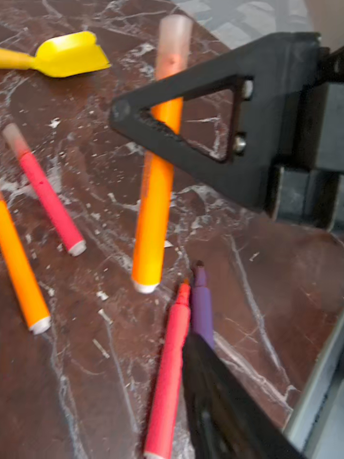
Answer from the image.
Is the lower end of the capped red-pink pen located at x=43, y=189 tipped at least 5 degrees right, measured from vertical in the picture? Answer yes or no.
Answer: Yes.
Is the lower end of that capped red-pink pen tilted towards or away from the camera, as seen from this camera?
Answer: Towards.
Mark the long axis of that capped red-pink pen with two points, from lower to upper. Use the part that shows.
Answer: x=80, y=253 and x=7, y=125
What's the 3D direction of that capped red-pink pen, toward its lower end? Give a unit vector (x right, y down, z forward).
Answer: [0.59, 0.79, -0.14]
